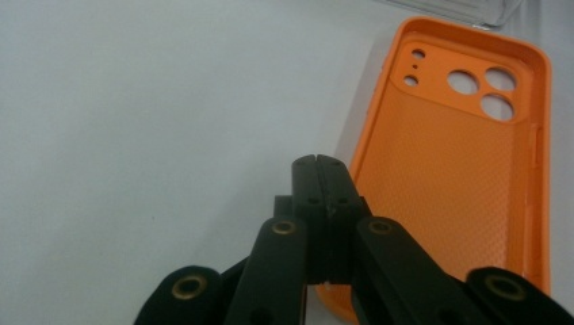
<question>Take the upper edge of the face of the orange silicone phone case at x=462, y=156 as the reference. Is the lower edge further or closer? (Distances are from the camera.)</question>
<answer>closer</answer>
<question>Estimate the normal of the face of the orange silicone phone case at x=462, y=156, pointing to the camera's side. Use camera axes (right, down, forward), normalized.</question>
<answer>[0.01, -0.45, -0.89]</answer>
